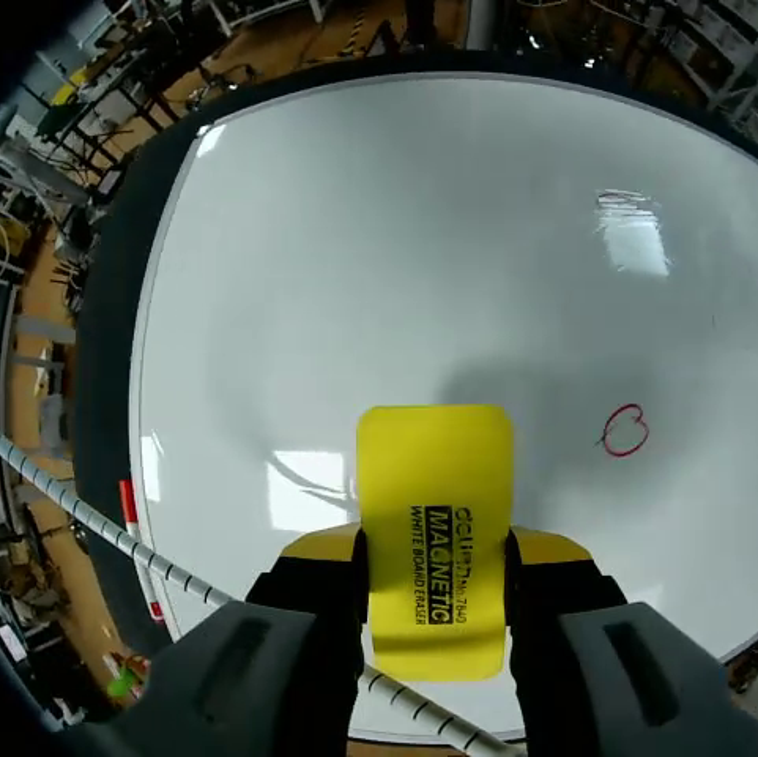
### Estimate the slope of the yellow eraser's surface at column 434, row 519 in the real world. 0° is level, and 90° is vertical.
4°

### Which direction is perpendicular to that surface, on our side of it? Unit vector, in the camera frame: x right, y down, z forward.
(-0.15, -0.16, -0.98)

